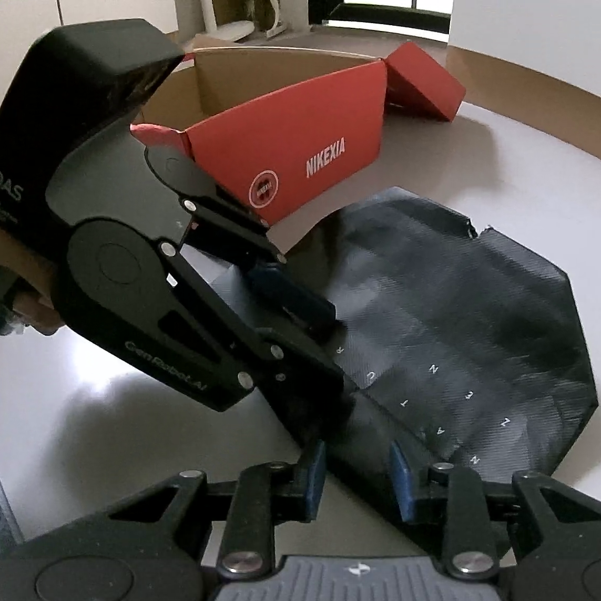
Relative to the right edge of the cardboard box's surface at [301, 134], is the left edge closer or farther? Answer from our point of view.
Closer

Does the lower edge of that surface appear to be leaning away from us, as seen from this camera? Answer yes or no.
Yes

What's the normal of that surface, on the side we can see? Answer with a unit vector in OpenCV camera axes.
(0.74, 0.46, -0.48)

